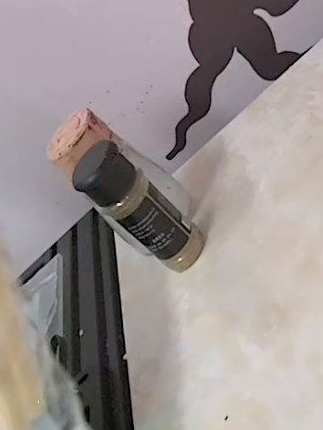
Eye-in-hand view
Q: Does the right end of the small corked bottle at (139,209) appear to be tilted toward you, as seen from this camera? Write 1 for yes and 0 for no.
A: 0
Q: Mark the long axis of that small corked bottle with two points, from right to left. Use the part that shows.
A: (195,262) and (82,154)
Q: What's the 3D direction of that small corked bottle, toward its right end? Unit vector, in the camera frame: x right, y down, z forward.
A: [0.65, 0.60, 0.47]
